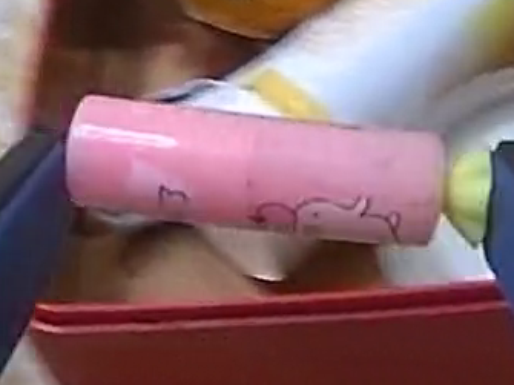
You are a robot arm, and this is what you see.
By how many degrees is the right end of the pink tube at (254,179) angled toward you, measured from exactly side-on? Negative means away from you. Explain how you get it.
Ends: right (443,201); left (66,151)
Axis, left to right (right, down, forward): x=0.99, y=0.13, z=-0.09
Result: 5

